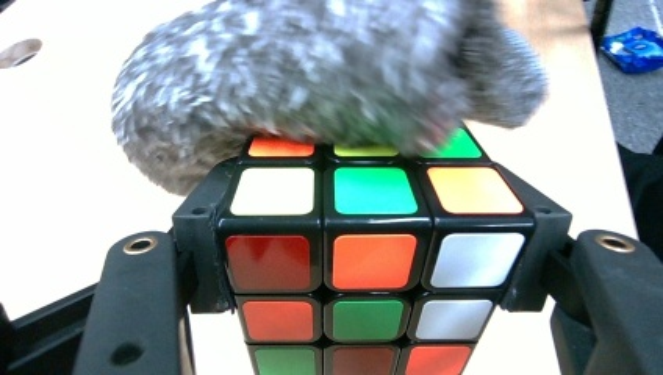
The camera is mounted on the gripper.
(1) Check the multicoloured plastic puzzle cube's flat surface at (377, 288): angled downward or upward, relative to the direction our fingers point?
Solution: down
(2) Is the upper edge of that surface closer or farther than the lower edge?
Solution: closer
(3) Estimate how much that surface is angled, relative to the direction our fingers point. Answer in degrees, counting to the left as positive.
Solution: -1
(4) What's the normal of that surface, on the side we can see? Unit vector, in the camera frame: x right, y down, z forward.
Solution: x=0.02, y=0.51, z=-0.86
